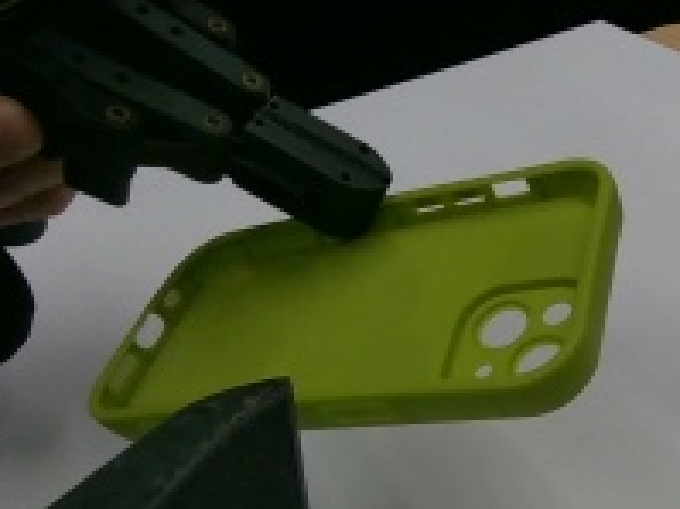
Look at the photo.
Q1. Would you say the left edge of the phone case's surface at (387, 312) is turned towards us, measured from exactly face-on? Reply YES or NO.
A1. NO

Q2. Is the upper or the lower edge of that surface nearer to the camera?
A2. lower

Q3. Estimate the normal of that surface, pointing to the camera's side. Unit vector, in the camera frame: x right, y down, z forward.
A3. x=-0.53, y=-0.67, z=-0.52

